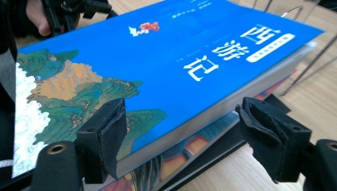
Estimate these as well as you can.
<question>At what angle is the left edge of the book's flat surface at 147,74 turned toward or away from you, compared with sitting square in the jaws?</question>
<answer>3 degrees away.</answer>
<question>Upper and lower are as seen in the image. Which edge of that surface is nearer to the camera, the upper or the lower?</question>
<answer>Lower.</answer>
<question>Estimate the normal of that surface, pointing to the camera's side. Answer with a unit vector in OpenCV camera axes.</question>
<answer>[-0.05, -0.63, -0.78]</answer>
